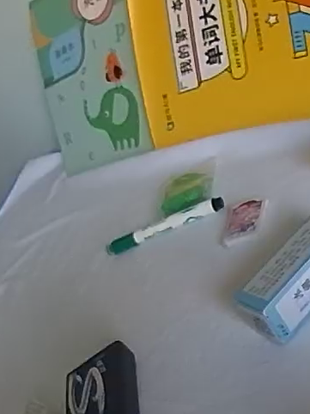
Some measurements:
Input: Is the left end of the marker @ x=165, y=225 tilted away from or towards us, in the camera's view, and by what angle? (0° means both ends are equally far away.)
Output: away by 26 degrees
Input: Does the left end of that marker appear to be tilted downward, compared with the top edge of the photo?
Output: yes
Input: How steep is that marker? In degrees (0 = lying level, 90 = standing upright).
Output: 0 degrees
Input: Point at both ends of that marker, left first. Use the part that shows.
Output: x=107, y=251 and x=224, y=201
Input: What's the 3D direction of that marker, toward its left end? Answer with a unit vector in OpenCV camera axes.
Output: x=-0.84, y=0.34, z=0.43
